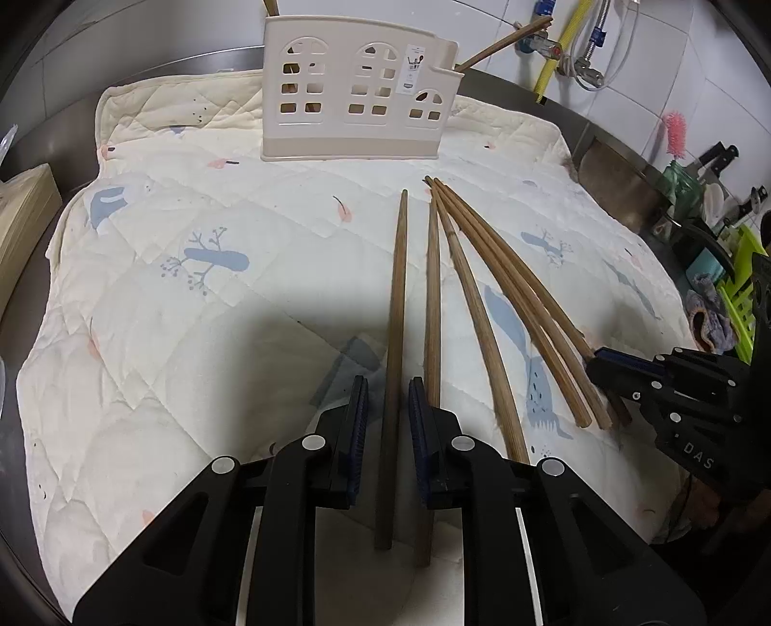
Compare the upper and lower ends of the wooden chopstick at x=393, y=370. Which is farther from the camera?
the upper end

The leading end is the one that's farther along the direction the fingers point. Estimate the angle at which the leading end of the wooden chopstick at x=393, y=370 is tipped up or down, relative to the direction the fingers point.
37 degrees up

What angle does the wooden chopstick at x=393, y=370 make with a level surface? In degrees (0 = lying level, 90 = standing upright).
0 degrees

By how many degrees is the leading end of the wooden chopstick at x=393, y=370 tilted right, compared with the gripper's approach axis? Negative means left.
5

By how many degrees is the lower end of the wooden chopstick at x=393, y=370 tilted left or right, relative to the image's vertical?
3 degrees left

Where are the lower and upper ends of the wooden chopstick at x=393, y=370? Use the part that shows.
x=382, y=549 and x=403, y=189

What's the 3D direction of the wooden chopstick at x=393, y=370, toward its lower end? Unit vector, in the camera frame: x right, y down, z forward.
x=-0.07, y=0.79, z=-0.61

